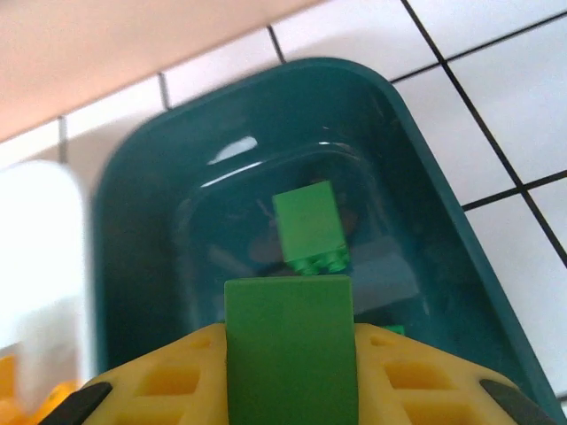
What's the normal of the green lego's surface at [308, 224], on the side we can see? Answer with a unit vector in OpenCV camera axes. x=-0.25, y=-0.34, z=-0.91
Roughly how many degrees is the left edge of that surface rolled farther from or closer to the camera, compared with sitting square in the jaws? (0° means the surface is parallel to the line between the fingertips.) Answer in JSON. {"direction": "farther", "degrees": 13}
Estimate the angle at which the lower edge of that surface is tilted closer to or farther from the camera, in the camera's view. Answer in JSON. {"direction": "closer", "degrees": 18}
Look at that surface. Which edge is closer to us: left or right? right
